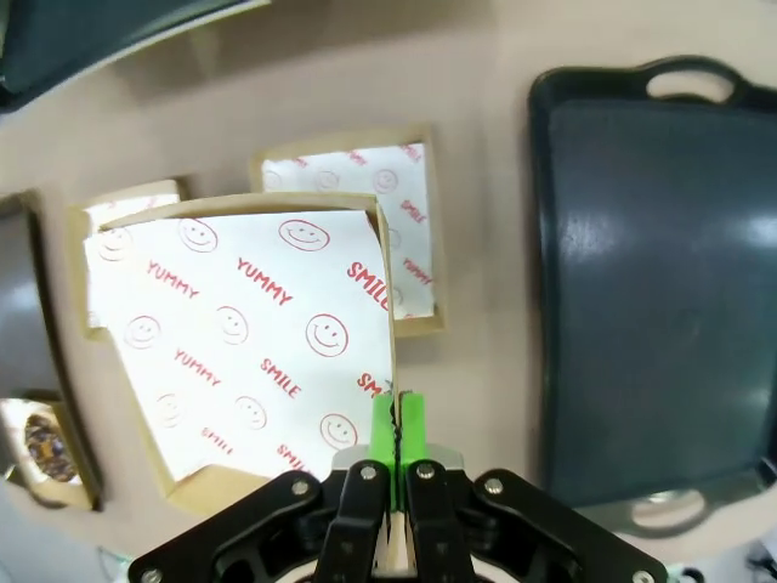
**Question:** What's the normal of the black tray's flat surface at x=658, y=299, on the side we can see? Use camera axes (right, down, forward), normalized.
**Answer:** x=-0.12, y=0.20, z=-0.97

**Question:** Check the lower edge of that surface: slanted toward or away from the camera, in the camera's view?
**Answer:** away from the camera

